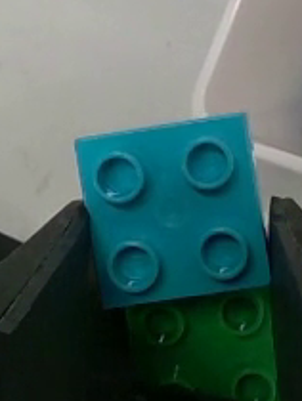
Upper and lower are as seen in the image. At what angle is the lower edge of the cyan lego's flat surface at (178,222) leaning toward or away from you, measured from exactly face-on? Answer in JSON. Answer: {"direction": "away", "degrees": 9}
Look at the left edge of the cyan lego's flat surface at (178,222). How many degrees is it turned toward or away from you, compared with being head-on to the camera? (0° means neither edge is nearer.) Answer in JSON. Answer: {"direction": "away", "degrees": 6}
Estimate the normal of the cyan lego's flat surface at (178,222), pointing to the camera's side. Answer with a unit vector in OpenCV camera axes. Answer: x=-0.14, y=0.13, z=-0.98
